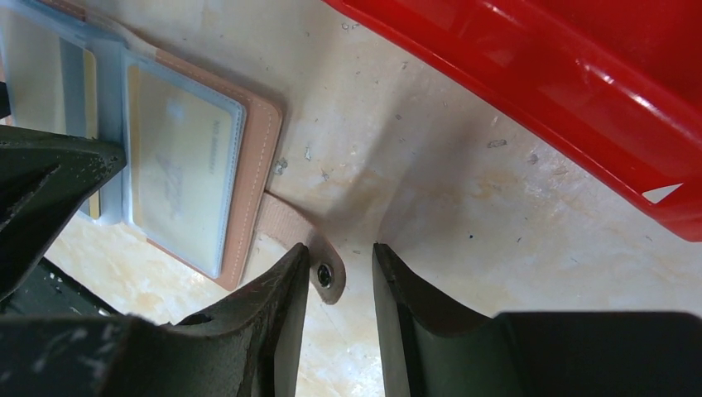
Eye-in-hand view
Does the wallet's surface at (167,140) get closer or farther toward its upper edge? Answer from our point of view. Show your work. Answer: Normal (right, down, forward): (-0.28, 0.40, -0.87)
Result: Closer.
